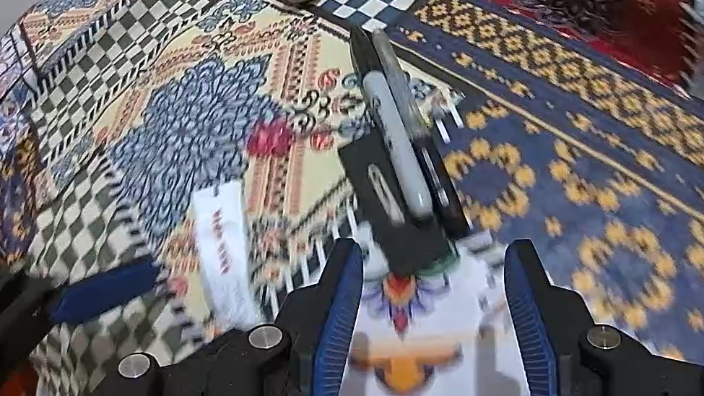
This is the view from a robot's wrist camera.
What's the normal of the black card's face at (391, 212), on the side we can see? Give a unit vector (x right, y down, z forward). (-0.38, -0.41, -0.83)
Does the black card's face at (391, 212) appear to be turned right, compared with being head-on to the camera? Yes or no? No
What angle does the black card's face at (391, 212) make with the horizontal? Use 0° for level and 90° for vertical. 5 deg
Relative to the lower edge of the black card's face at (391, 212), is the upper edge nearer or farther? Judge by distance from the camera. Farther
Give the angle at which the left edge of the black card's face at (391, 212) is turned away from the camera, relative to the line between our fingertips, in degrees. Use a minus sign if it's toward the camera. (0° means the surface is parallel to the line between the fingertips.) 14
